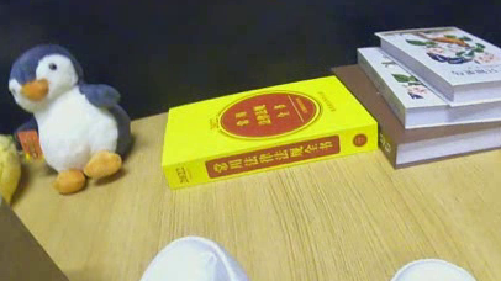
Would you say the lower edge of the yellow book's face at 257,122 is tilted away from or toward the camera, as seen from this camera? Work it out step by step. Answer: Normal (right, down, forward): [-0.19, -0.84, -0.51]
Result: toward the camera
